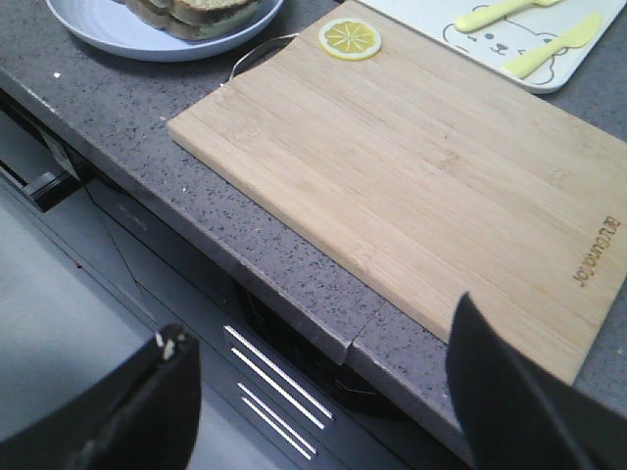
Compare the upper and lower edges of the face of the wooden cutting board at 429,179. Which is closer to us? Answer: The lower edge.
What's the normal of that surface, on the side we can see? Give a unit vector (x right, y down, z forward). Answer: x=0.07, y=-0.53, z=-0.85
